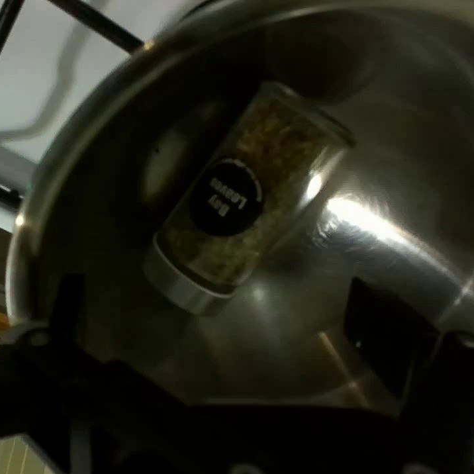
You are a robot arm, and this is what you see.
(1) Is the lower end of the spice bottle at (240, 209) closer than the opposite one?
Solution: no
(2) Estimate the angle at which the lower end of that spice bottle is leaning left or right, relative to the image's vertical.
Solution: left by 39 degrees
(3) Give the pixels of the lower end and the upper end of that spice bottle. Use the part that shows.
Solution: (167, 300) and (320, 109)
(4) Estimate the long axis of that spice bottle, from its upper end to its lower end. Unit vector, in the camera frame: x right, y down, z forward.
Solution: [-0.61, 0.77, 0.18]
